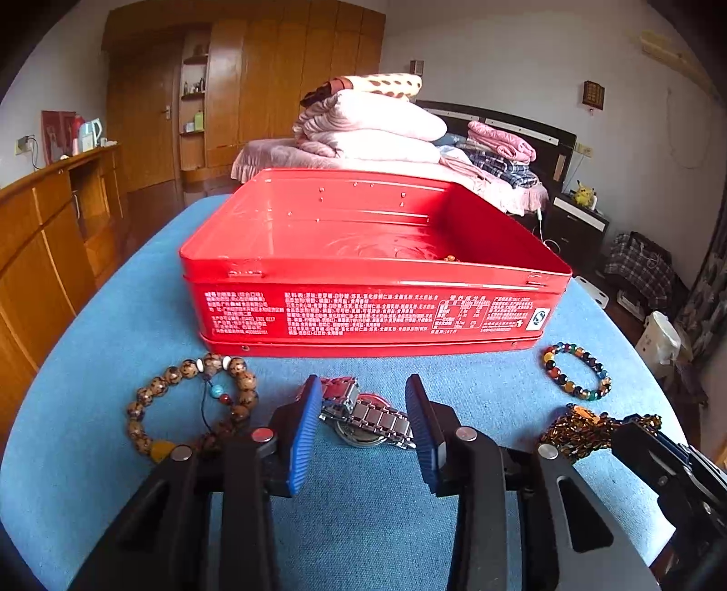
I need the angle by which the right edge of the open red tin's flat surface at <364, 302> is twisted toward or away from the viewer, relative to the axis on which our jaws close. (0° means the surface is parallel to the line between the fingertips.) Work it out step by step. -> Normal (right, down, forward): (0.11, 0.59, -0.80)
Line between the fingertips: (1.00, 0.01, 0.01)
Result: 6° away from the viewer
